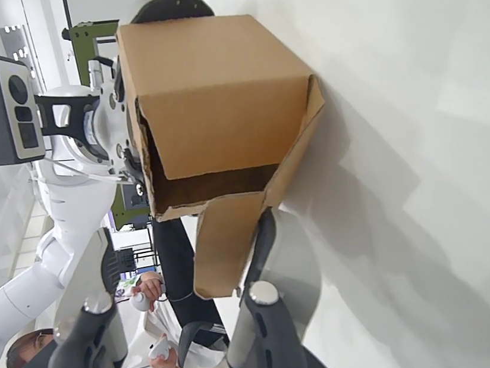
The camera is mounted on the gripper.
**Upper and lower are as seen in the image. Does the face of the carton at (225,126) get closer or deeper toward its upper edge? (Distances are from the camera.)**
closer

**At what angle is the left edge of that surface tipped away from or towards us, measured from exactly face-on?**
19 degrees towards

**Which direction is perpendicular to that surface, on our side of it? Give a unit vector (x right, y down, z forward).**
[0.36, 0.45, -0.82]

